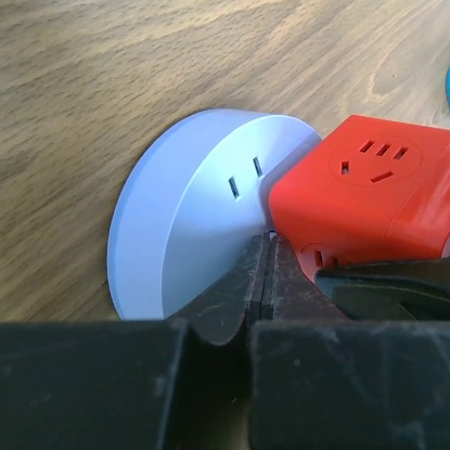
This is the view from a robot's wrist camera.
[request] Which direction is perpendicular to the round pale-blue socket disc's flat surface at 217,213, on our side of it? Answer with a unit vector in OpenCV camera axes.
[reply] (0.64, 0.24, -0.73)
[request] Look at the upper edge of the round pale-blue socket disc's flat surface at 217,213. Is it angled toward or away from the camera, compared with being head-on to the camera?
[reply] Toward
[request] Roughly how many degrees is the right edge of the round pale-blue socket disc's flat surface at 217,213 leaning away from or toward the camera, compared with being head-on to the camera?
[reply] Away by 40°
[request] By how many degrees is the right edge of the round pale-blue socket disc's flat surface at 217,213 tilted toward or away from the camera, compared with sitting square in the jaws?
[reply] Away by 48°
